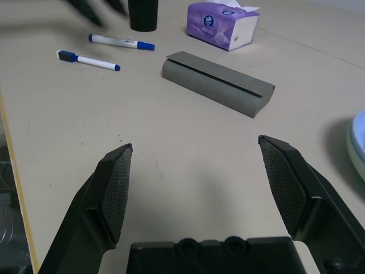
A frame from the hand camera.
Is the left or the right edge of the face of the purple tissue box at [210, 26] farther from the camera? Left.
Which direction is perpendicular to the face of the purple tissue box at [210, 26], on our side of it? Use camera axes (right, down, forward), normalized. [-0.69, 0.41, -0.60]
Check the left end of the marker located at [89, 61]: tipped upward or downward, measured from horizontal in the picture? Up.
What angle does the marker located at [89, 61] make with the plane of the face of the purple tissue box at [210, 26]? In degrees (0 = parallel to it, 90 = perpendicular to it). 28 degrees.
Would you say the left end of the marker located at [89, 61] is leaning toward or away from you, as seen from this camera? Away.
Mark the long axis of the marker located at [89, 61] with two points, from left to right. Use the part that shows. [56, 53] and [120, 68]
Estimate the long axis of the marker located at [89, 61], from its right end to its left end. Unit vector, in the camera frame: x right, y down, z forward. [-0.96, -0.26, 0.13]
